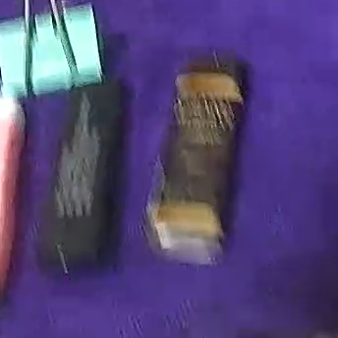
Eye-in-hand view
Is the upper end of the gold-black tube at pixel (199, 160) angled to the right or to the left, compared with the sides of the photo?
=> Right.
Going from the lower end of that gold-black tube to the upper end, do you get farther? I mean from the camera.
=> Yes.
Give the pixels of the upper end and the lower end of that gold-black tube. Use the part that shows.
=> (218, 59) and (183, 262)
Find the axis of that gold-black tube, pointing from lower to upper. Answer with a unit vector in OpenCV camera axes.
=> [0.16, -0.80, 0.58]
